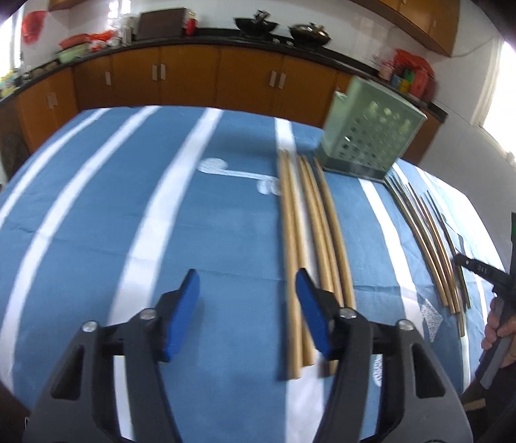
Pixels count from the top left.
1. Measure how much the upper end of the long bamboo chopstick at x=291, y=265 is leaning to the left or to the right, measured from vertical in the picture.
3° to the left
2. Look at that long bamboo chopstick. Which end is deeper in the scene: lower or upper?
the upper end
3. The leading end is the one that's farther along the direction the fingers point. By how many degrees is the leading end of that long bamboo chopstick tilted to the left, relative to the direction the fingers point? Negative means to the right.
-4
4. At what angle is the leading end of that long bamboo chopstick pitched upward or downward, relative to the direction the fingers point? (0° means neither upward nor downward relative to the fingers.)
35° upward
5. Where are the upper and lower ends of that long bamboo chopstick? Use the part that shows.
x=280, y=152 and x=293, y=378
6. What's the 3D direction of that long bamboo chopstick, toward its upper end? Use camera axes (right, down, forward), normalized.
(0.03, -0.76, 0.65)
